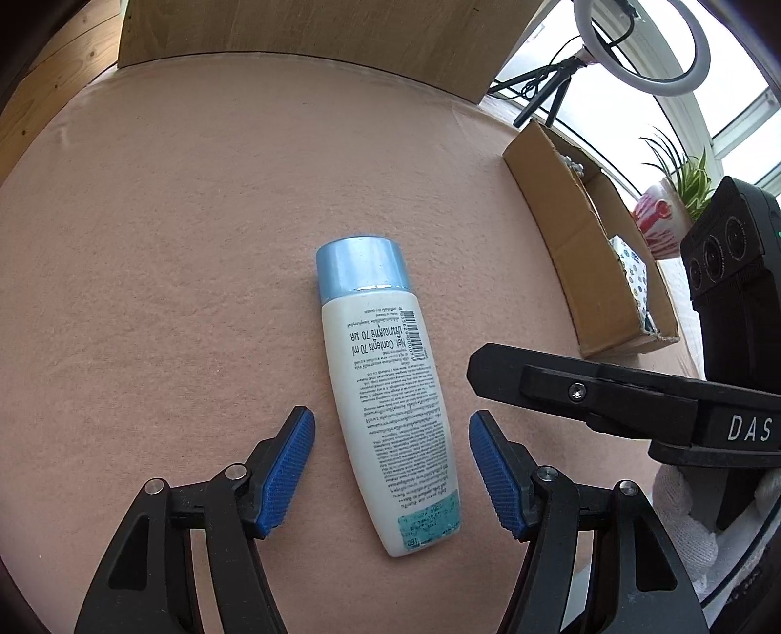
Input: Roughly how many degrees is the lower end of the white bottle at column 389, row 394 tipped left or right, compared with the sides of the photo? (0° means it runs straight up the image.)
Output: Right by 13°
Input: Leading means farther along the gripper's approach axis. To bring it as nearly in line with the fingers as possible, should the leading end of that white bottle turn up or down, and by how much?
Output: Turn it down by 63°
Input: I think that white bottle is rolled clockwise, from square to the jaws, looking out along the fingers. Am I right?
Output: No
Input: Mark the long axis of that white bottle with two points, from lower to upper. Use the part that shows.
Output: column 425, row 550 and column 355, row 236
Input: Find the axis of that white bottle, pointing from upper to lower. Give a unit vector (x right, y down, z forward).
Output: x=0.21, y=0.94, z=-0.25
